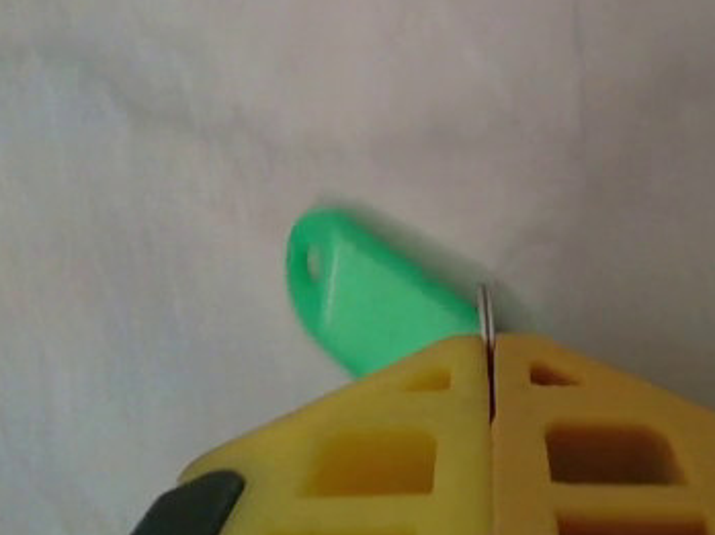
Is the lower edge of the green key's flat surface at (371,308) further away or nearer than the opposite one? Further away.
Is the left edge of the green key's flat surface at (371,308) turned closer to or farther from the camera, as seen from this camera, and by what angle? Farther by 50°.
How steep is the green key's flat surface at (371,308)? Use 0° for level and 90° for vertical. 2°.
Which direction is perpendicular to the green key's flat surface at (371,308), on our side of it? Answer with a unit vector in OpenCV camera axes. (-0.76, 0.20, -0.62)
